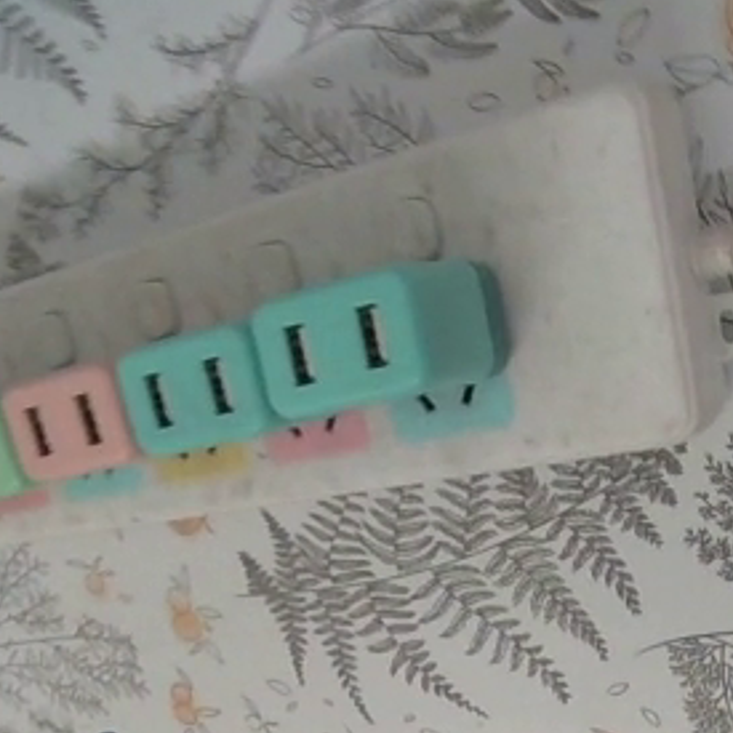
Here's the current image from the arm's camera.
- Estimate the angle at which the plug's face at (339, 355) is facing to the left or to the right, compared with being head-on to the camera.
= To the left by 29°.
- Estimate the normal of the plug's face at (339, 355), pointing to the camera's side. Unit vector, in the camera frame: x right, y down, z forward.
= x=-0.47, y=0.12, z=-0.88
